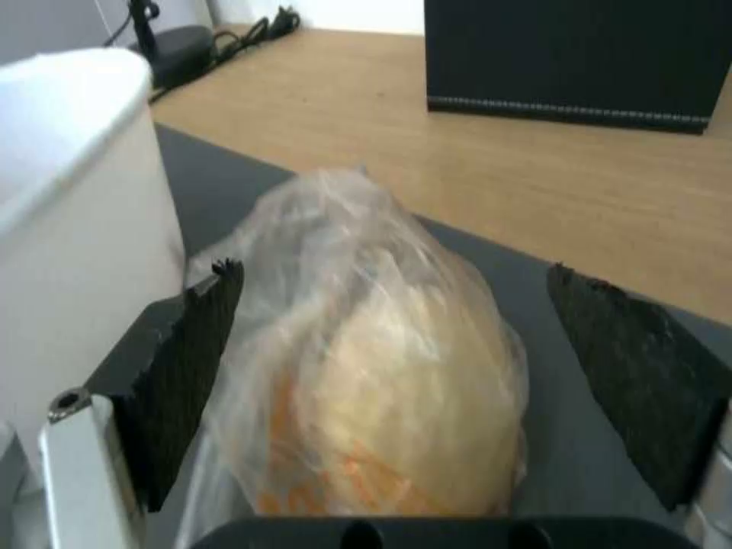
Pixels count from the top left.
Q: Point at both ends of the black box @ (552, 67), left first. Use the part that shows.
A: (421, 60) and (726, 75)
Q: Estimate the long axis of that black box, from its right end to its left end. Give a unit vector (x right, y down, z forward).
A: [-0.89, -0.21, 0.40]
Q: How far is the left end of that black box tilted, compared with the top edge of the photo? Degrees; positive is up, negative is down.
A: 3
